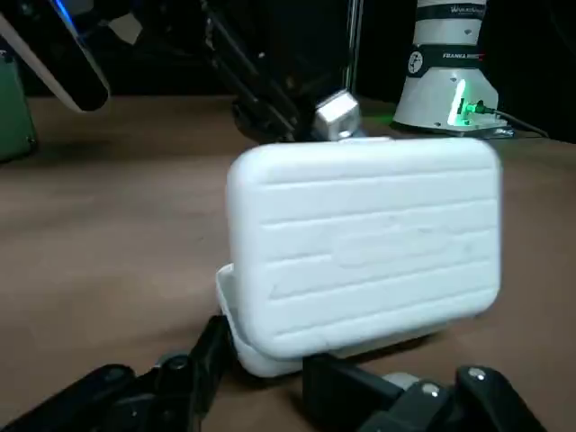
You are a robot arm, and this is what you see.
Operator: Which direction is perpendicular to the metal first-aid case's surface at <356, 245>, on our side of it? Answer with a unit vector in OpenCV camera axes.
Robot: [0.27, 0.09, -0.96]
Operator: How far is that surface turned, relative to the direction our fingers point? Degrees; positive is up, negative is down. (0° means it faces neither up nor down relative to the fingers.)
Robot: 1
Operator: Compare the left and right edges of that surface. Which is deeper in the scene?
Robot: the right edge
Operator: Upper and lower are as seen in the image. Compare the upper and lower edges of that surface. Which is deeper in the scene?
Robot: the lower edge
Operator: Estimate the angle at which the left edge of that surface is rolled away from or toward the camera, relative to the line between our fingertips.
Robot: 17° toward the camera
